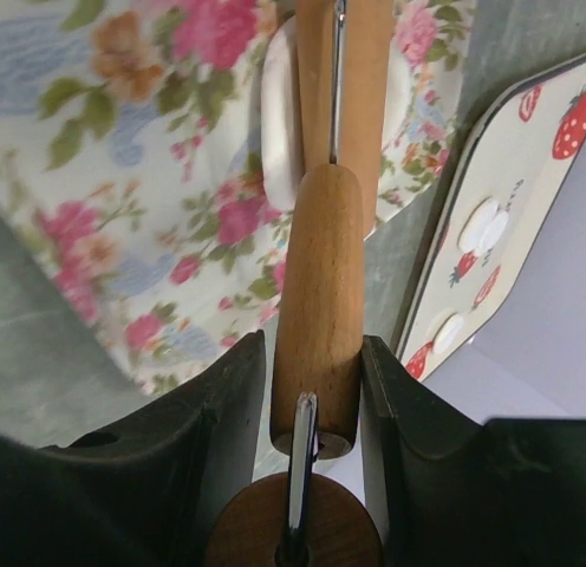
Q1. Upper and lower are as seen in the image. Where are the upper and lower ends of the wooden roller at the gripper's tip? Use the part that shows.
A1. x=329, y=164 and x=315, y=457

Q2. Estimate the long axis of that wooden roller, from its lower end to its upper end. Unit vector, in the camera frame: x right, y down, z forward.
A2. (0.07, -0.81, 0.59)

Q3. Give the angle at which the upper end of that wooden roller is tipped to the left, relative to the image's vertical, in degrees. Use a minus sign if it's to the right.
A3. -3

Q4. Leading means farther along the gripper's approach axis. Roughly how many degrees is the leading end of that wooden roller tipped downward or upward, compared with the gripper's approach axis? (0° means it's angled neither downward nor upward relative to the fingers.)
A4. 4 deg up

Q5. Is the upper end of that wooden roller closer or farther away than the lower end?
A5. farther away

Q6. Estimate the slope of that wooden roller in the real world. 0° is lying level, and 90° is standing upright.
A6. 43 deg

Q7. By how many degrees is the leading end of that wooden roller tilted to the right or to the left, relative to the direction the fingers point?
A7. 1 deg right

